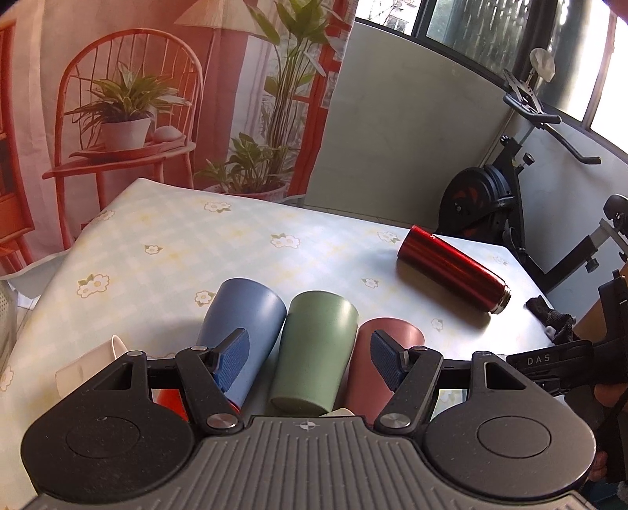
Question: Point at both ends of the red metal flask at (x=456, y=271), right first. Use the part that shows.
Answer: (x=505, y=305) and (x=404, y=239)

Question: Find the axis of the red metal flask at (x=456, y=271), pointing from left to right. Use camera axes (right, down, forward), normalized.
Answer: [0.78, 0.52, -0.36]

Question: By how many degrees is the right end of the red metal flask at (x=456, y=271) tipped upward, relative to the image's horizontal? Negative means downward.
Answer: -34

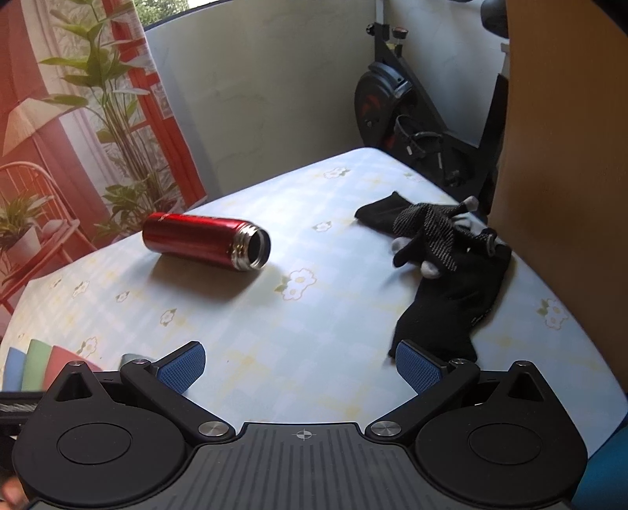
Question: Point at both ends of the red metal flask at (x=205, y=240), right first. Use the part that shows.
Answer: (x=269, y=252) and (x=142, y=229)

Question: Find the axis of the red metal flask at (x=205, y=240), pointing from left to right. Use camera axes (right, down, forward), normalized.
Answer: [0.90, 0.17, -0.40]

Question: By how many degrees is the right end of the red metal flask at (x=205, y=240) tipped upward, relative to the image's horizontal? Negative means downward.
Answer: -10

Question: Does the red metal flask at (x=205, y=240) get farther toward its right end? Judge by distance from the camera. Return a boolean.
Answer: False

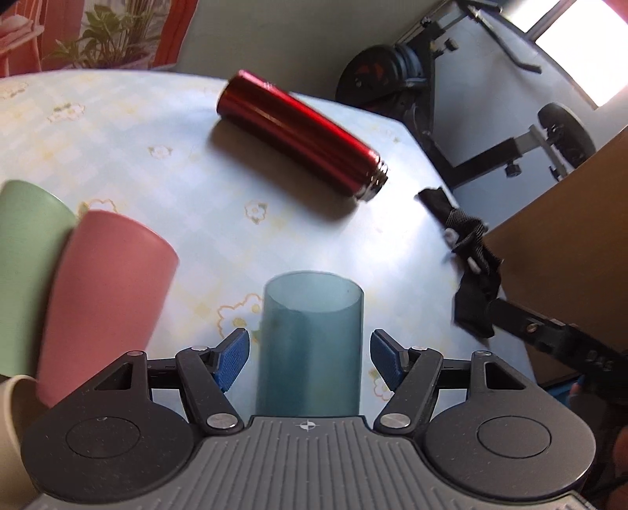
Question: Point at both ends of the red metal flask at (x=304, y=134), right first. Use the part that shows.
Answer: (x=380, y=188) and (x=225, y=86)

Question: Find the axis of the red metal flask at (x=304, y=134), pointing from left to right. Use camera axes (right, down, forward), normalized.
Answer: [0.81, 0.57, 0.13]

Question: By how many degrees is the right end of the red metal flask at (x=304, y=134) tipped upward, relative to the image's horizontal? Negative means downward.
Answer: -33

